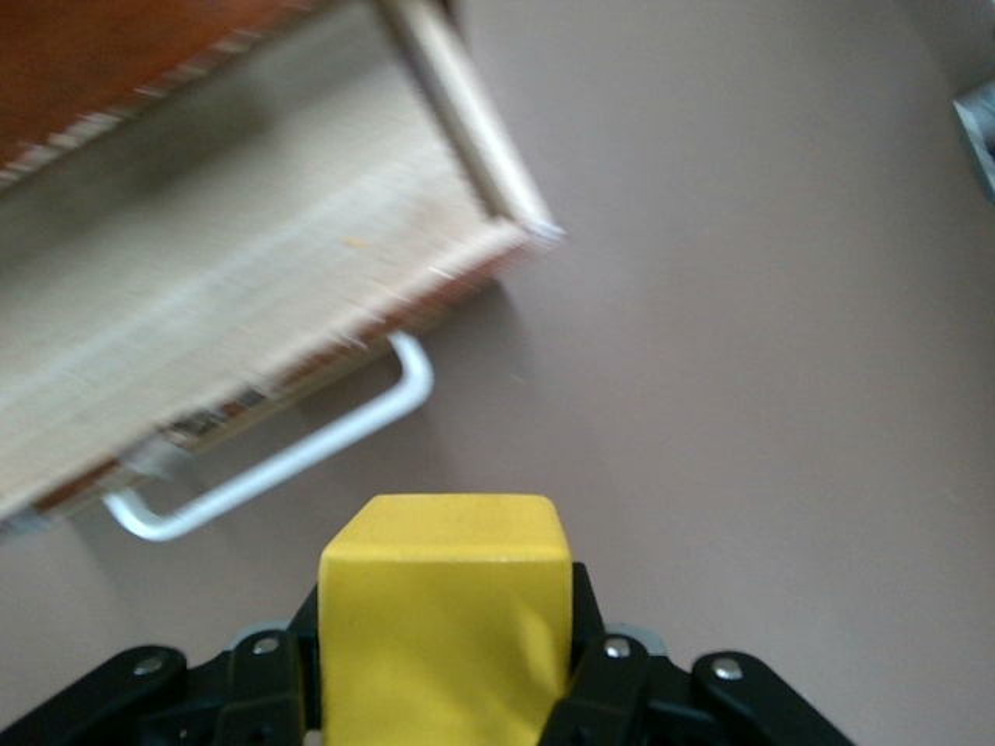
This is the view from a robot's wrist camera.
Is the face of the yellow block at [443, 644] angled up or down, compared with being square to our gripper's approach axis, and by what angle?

Up by 6 degrees

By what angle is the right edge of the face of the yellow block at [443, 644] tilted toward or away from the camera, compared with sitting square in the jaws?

0 degrees

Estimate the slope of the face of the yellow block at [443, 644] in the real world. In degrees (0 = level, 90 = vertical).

4 degrees

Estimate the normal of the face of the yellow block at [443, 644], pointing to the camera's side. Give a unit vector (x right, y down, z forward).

x=0.00, y=0.01, z=-1.00

